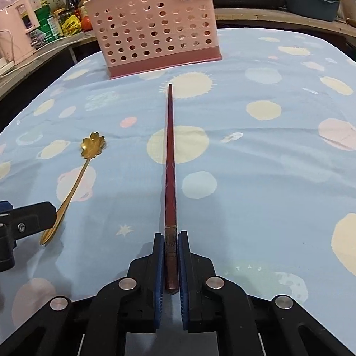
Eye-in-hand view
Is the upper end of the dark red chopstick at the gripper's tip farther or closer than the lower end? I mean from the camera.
Farther
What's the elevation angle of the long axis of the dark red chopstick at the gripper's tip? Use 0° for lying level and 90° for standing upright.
1 deg
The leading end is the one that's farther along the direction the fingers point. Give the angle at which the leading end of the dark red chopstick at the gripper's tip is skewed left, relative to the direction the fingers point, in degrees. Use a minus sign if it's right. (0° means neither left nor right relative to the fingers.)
1
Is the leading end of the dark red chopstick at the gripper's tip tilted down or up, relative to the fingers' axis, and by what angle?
Up by 35 deg
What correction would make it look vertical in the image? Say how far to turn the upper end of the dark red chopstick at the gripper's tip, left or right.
0 deg
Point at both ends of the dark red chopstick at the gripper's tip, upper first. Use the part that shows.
x=169, y=84 and x=171, y=293
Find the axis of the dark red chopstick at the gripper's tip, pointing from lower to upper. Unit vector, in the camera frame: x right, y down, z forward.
[-0.03, -0.74, 0.67]
